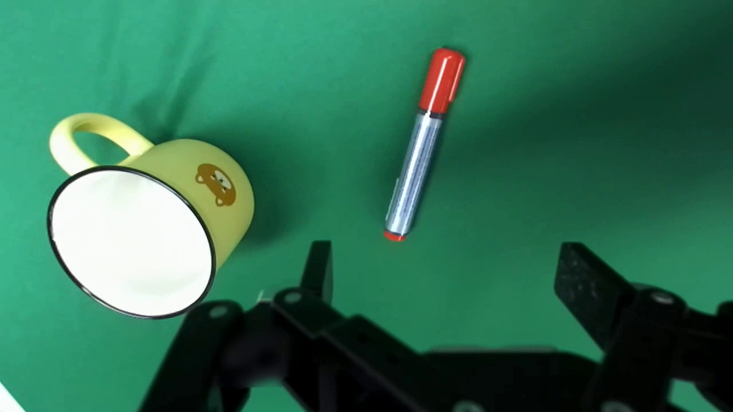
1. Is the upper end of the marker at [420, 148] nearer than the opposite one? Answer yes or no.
yes
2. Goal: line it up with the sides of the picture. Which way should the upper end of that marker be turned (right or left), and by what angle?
turn it 17 deg left
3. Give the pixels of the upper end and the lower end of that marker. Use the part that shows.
[450, 49] and [392, 240]
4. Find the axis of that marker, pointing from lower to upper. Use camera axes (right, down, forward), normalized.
[0.23, -0.88, -0.41]
